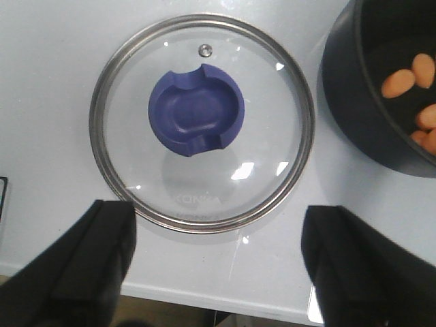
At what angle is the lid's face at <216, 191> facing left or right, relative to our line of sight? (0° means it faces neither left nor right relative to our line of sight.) 1° left
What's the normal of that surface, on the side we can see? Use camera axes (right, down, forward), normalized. [-0.01, -0.03, -1.00]
